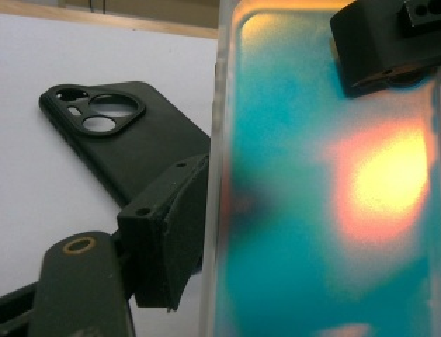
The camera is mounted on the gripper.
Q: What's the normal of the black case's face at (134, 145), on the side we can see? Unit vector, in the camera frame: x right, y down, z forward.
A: x=0.15, y=-0.75, z=-0.65
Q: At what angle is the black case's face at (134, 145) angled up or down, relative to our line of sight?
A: 52 degrees up
